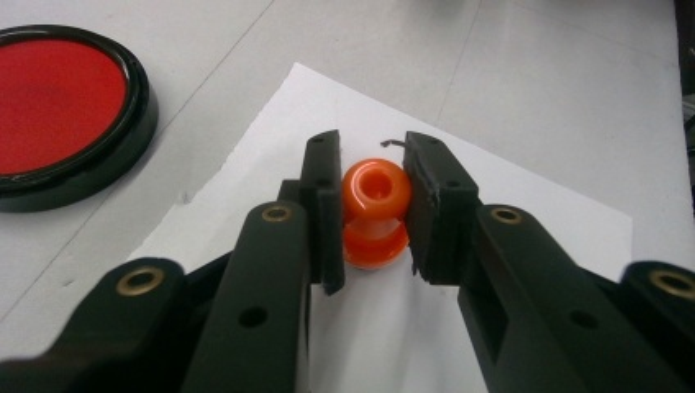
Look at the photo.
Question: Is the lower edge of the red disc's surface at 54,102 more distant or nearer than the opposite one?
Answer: nearer

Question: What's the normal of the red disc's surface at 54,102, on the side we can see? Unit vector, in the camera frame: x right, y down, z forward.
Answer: (0.12, -0.44, -0.89)

